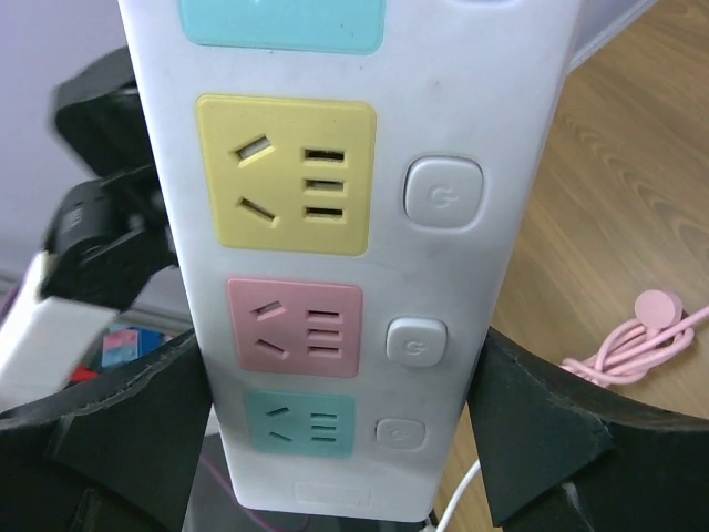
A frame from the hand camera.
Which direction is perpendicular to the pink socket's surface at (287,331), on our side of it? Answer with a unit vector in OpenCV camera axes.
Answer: [-0.02, 0.55, -0.83]
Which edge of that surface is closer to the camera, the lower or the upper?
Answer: The upper edge.
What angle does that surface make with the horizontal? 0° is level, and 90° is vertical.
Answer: 66 degrees.
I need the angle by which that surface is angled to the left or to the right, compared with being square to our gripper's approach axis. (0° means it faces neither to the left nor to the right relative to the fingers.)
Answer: 1 degree to the left.
